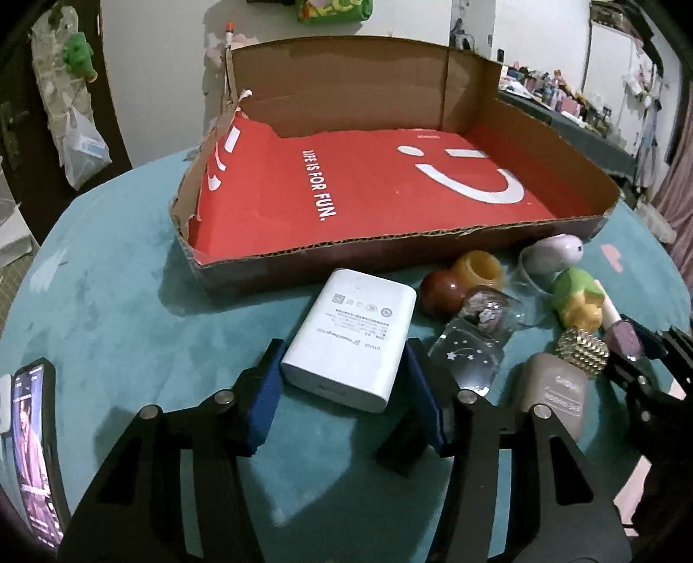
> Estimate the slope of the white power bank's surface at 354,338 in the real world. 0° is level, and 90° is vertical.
2°
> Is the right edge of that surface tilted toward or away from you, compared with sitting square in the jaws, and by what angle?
0°
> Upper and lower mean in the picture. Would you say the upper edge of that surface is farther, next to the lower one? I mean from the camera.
yes
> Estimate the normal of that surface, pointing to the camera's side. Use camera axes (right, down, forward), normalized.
[0.02, -0.65, -0.76]
